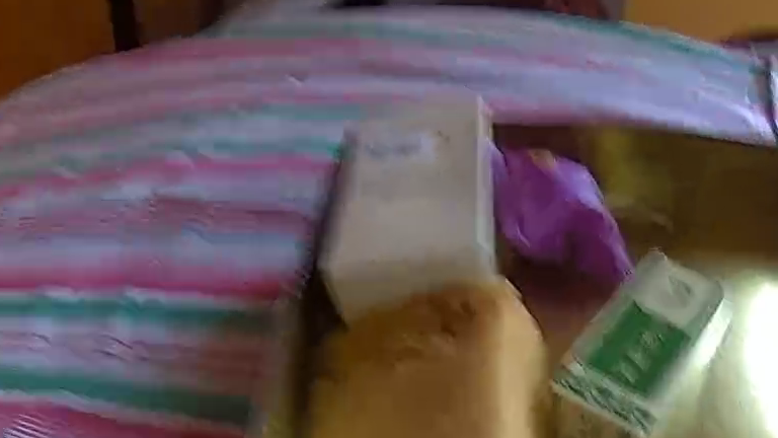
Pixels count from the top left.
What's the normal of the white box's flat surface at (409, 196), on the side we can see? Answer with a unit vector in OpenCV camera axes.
(-0.19, -0.77, -0.61)

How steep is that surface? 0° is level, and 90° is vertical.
7°.

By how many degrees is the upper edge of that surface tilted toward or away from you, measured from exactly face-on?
53° away.

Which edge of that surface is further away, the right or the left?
Left.

